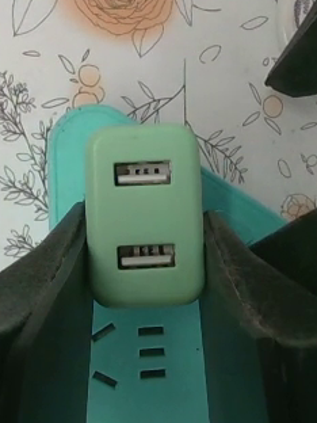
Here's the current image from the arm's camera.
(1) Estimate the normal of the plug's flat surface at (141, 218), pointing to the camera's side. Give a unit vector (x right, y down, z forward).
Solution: [-0.08, 0.02, -1.00]
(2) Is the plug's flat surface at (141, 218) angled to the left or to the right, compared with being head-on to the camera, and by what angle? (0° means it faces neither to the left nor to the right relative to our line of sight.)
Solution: to the left by 6°
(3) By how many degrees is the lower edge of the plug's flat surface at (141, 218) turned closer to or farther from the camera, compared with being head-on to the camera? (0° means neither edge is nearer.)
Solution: farther from the camera by 2°
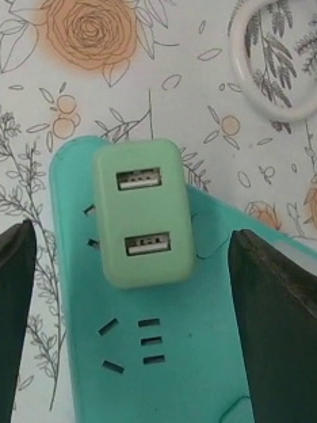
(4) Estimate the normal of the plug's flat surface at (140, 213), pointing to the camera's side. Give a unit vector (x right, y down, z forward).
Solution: [0.13, -0.10, -0.99]
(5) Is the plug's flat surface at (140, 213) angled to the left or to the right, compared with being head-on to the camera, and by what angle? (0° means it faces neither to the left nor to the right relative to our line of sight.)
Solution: to the right by 6°
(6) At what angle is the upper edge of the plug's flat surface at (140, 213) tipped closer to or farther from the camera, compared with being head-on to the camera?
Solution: farther from the camera by 5°
